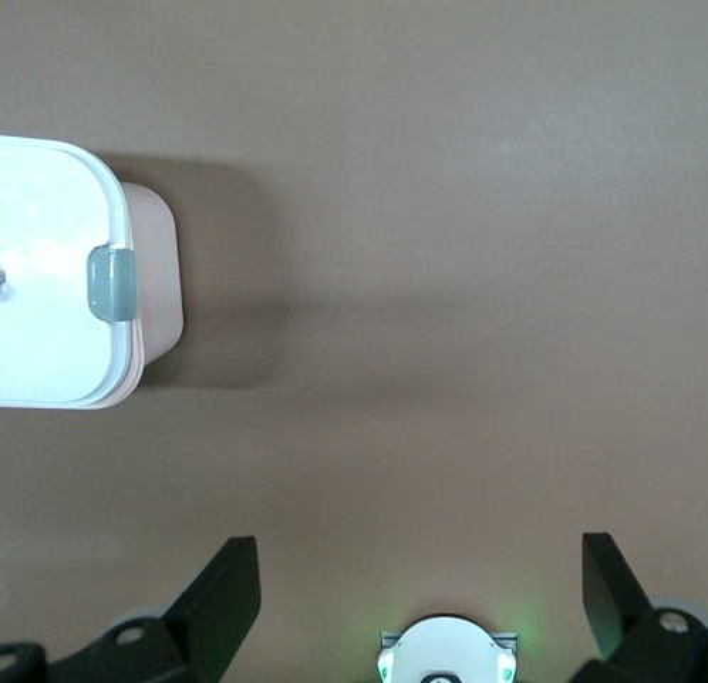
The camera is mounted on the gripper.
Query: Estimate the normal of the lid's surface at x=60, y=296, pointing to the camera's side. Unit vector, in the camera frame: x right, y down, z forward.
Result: x=-0.15, y=0.24, z=-0.96
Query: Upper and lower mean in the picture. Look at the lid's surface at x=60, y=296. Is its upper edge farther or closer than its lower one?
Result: closer
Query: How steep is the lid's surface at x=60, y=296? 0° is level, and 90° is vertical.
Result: 3°
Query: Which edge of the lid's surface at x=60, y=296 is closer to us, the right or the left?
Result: right
